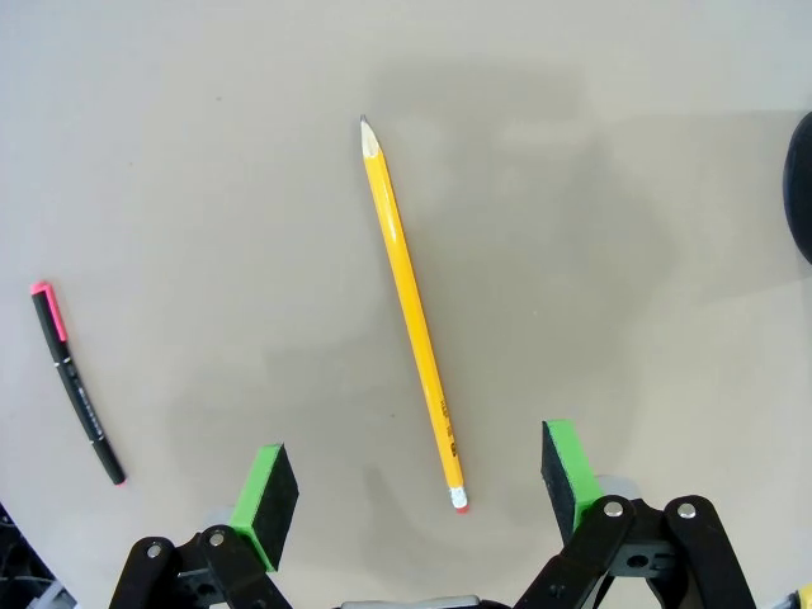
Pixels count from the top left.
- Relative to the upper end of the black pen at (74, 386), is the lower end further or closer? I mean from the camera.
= further
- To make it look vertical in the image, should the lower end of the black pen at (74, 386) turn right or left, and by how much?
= turn it 22 degrees left
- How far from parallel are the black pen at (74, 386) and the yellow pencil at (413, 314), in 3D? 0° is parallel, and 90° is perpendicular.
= 2 degrees
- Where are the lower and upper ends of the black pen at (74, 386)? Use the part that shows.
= (121, 484) and (38, 283)
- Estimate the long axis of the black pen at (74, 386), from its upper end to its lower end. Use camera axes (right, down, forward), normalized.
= x=0.21, y=0.94, z=0.26
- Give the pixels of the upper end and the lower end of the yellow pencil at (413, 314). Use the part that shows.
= (363, 117) and (463, 512)
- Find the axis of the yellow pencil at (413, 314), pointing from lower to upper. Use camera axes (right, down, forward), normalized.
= x=-0.24, y=-0.94, z=-0.25
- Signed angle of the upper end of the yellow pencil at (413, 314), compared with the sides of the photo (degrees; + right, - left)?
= -14
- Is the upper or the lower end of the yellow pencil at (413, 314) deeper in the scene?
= lower
